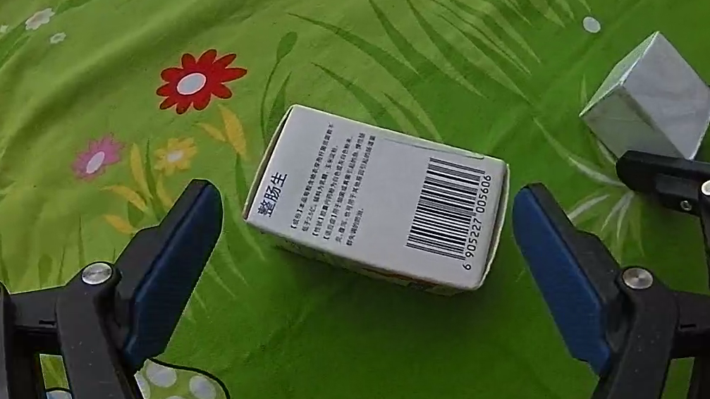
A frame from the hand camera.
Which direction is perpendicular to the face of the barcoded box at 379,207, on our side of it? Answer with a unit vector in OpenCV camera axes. [-0.03, -0.26, -0.97]
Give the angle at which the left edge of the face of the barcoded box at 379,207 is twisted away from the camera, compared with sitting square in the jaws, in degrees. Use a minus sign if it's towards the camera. 1
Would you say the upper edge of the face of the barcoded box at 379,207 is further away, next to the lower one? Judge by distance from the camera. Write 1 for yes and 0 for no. 1
